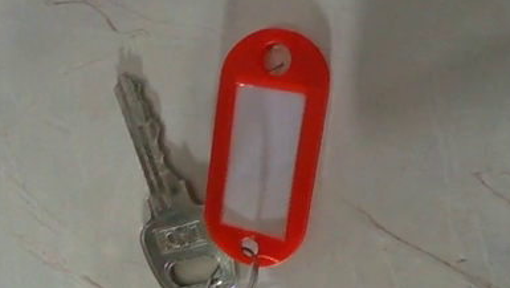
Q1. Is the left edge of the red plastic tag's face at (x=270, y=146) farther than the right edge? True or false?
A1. True.

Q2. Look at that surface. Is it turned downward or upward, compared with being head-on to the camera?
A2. Down.

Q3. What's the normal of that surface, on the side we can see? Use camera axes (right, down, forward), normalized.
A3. [-0.33, 0.15, -0.93]

